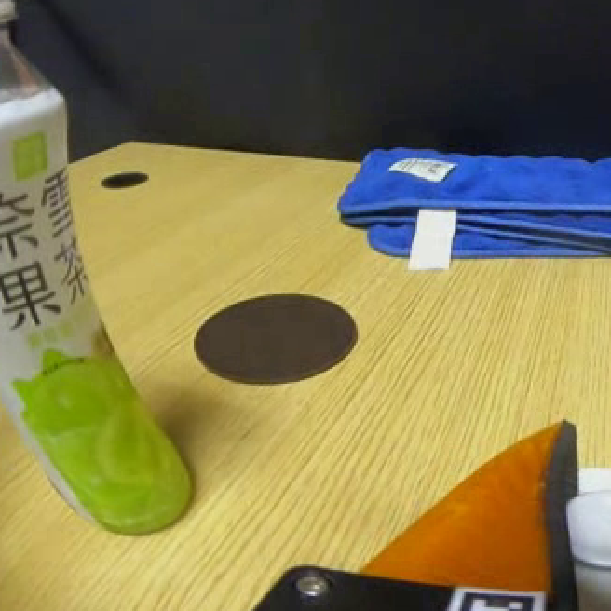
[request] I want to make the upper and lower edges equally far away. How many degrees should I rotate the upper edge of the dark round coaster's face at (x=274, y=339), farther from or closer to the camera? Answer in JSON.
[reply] {"turn": "closer", "degrees": 57}
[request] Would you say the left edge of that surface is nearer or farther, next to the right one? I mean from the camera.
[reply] farther
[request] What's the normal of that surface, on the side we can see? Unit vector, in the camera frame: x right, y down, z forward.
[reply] [-0.12, -0.86, -0.50]
